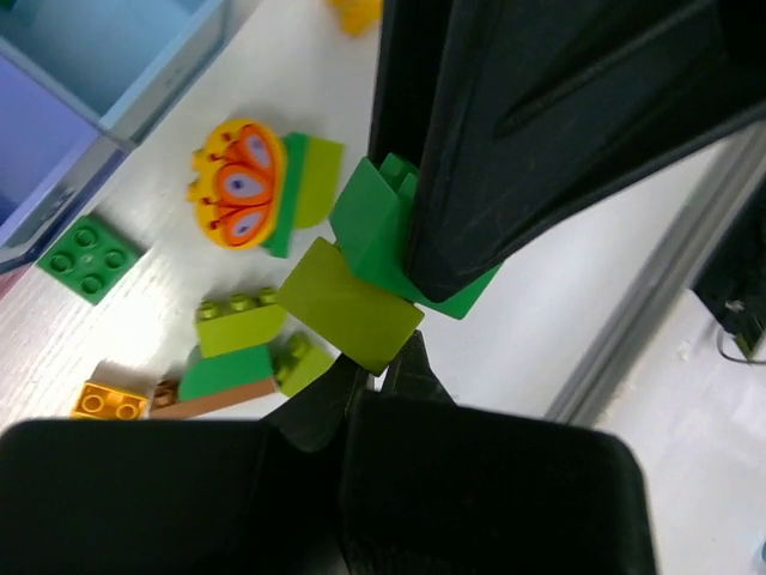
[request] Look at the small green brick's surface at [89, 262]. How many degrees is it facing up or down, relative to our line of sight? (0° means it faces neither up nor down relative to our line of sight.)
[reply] down by 7 degrees
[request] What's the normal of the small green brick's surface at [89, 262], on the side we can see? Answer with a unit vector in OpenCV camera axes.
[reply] x=0.41, y=0.17, z=-0.90
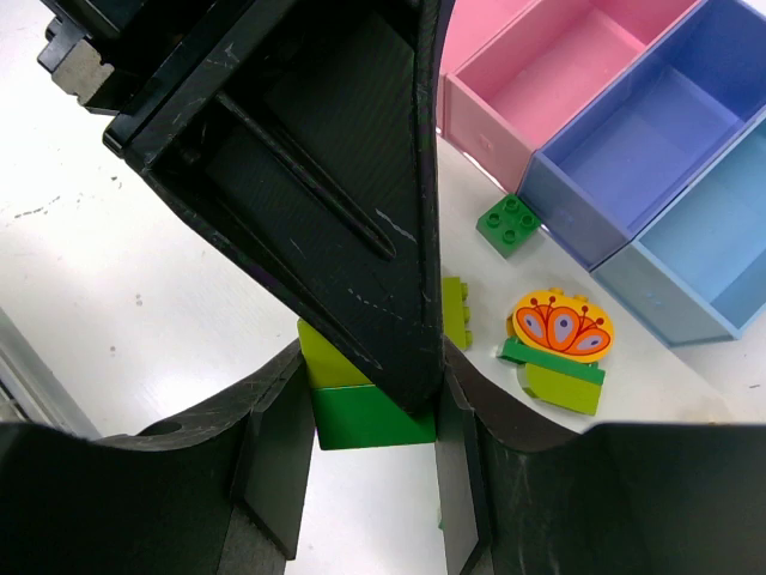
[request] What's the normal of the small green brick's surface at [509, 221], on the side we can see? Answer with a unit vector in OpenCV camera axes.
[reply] x=-0.14, y=-0.14, z=-0.98
